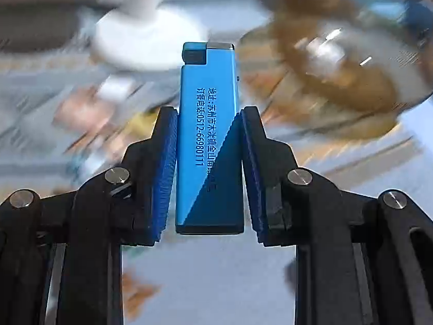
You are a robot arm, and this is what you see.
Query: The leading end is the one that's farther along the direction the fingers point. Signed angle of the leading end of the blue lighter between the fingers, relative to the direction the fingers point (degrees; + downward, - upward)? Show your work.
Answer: Ends: upper (207, 42); lower (211, 234)
Axis, lower to upper (right, down, forward): x=-0.03, y=-0.95, z=0.32
Fingers: x=-0.04, y=-0.62, z=0.78
Result: -33
